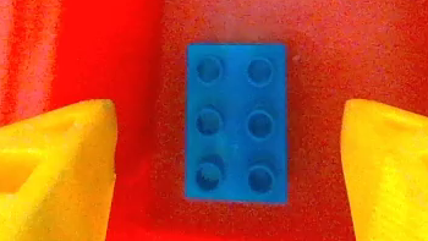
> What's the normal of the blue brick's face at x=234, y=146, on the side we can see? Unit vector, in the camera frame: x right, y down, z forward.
[-0.15, 0.17, -0.97]
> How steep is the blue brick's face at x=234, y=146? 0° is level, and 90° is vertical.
2 degrees
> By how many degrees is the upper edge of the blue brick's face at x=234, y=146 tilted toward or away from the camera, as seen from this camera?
13 degrees toward
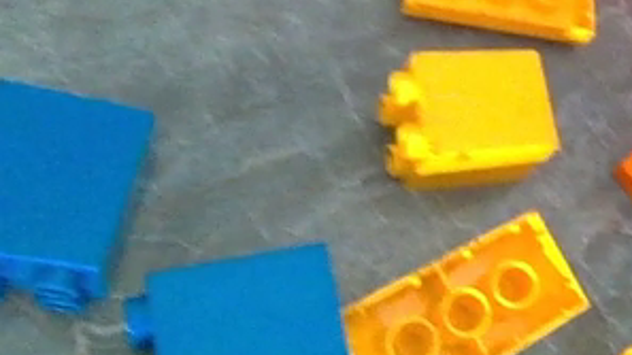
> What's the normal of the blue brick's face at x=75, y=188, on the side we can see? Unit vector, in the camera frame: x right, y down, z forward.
[0.14, -0.32, -0.94]
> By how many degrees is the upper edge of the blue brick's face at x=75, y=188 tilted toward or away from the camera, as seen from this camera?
18 degrees away
